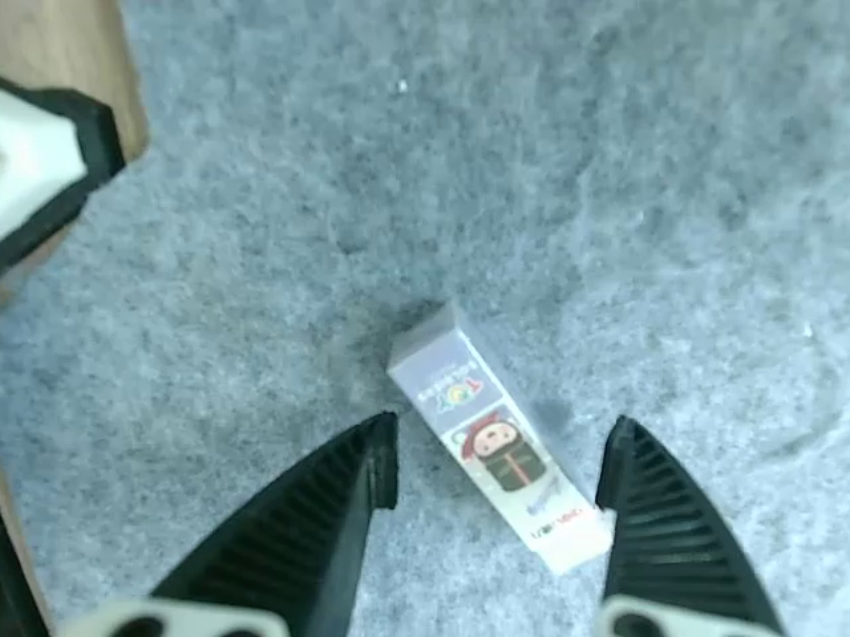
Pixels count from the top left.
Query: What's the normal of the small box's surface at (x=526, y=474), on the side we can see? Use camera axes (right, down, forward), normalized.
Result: x=0.00, y=0.36, z=-0.93
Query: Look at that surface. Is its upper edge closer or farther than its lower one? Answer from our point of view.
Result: closer
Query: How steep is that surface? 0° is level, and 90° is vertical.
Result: 2 degrees
